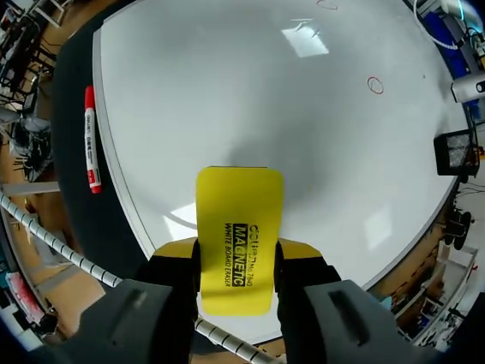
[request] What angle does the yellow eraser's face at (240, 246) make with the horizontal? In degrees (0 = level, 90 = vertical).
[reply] 1°
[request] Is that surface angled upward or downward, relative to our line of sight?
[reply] downward
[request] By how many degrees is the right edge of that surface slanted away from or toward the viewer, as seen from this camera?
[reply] 1° away from the viewer
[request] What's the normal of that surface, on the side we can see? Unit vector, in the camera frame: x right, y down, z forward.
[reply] (0.02, 0.07, -1.00)
